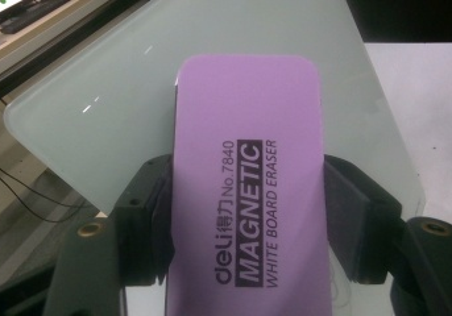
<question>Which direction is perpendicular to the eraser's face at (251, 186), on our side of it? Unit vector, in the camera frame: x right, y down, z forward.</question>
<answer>(0.07, -0.19, -0.98)</answer>
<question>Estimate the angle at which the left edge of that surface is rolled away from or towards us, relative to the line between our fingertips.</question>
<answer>2 degrees towards</answer>
